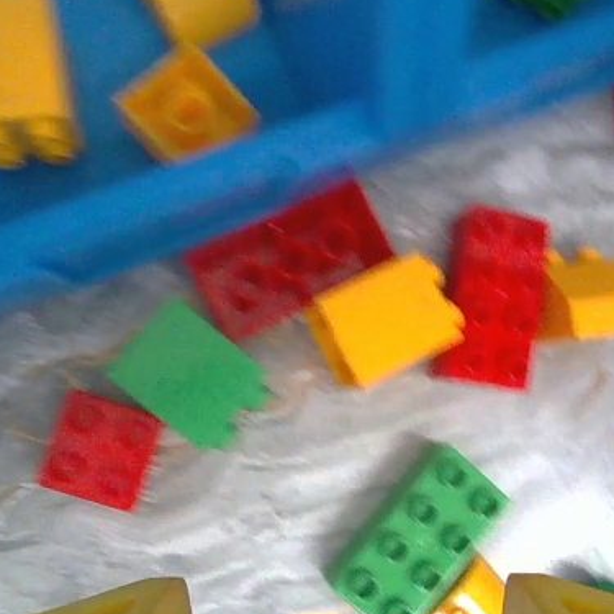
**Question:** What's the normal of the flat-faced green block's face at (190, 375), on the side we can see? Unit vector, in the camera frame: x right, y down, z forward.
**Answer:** x=0.14, y=-0.13, z=-0.98

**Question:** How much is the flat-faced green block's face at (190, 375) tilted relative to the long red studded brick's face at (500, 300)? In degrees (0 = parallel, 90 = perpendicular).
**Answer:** 1°.

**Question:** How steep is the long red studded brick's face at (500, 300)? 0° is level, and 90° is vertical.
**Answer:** 2°.

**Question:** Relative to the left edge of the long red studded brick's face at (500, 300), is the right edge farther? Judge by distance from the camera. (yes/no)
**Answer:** Yes.

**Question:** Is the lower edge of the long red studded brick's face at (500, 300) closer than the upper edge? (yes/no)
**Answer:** Yes.

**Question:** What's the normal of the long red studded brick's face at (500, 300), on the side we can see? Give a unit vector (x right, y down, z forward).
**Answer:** x=0.12, y=-0.14, z=-0.98

